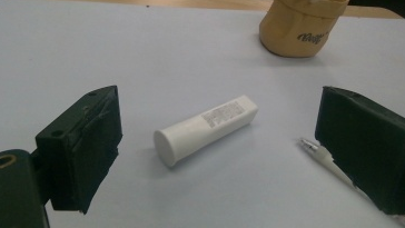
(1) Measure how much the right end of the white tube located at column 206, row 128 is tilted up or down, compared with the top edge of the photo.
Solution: 26 deg up.
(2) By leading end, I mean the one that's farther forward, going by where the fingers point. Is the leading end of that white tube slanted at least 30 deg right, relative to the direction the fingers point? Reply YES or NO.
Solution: YES
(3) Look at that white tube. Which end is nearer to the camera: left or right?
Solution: The left end.
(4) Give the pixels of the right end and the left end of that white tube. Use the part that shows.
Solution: column 255, row 104 and column 157, row 152
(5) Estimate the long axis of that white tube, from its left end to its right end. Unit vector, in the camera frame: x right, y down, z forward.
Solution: [0.75, -0.34, 0.56]
